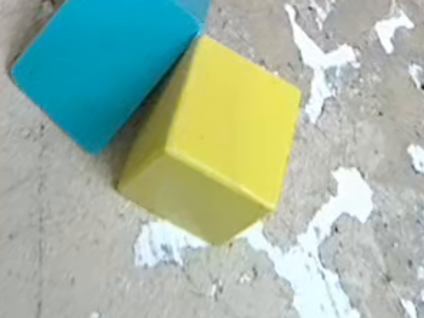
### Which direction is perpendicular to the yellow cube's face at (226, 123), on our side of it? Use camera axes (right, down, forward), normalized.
x=0.42, y=-0.30, z=-0.86

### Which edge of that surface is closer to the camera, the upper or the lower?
the lower edge

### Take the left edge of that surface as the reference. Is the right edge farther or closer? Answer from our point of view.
farther

